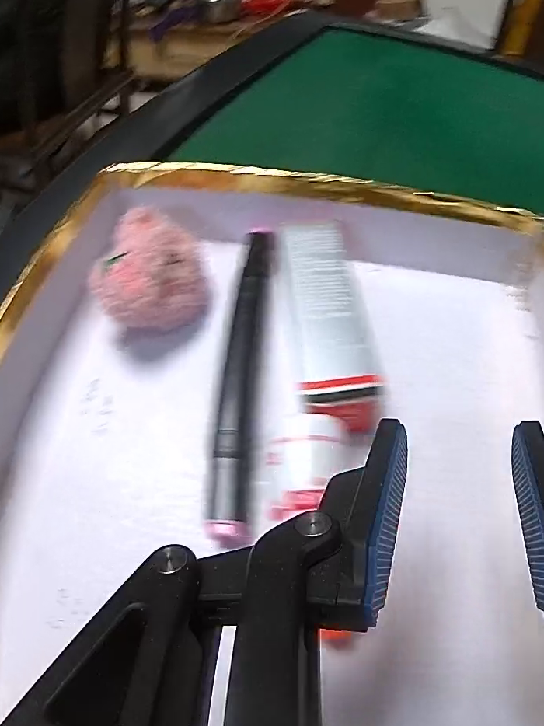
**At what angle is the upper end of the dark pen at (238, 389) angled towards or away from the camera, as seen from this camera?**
33 degrees away

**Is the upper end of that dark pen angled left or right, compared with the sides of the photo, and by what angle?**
7 degrees right

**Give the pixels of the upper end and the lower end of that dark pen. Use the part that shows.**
(265, 232) and (228, 548)

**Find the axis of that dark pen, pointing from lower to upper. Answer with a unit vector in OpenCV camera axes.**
[0.09, -0.83, 0.54]

